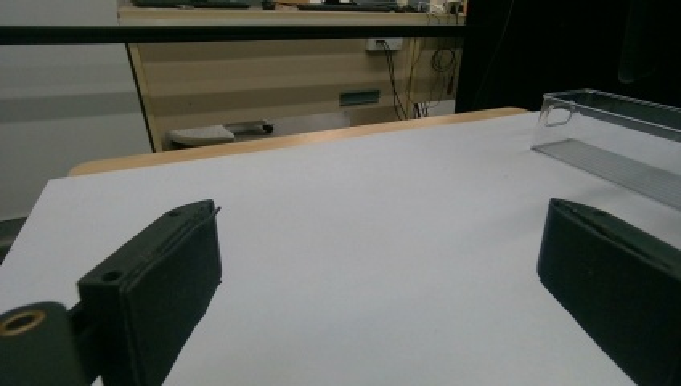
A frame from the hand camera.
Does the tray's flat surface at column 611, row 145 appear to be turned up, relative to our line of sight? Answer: Nope.
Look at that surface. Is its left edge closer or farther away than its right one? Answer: Farther away.
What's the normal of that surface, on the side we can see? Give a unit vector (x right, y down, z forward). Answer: x=-0.89, y=0.26, z=-0.37
